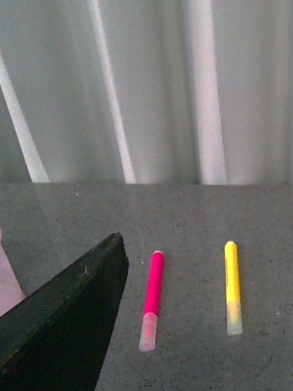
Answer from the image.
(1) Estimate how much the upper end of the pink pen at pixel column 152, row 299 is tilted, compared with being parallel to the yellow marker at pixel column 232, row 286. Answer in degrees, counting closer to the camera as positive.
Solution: 1
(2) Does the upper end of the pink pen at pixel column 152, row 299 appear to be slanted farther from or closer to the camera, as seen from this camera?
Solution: farther
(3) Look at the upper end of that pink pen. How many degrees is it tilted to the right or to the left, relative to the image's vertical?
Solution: right by 7°
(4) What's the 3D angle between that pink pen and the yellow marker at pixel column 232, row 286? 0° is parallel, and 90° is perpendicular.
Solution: 2°
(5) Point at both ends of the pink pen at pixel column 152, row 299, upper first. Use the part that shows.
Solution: column 158, row 251 and column 146, row 351
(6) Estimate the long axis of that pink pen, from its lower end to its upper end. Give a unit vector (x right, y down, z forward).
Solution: x=0.11, y=-0.60, z=0.79
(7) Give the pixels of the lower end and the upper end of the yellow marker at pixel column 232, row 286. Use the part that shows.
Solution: column 235, row 335 and column 230, row 241
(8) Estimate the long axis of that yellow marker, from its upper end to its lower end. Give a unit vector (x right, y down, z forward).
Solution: x=-0.14, y=0.58, z=-0.80
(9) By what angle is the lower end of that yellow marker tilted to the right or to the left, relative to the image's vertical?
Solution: right by 3°
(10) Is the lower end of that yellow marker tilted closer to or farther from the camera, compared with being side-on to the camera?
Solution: closer
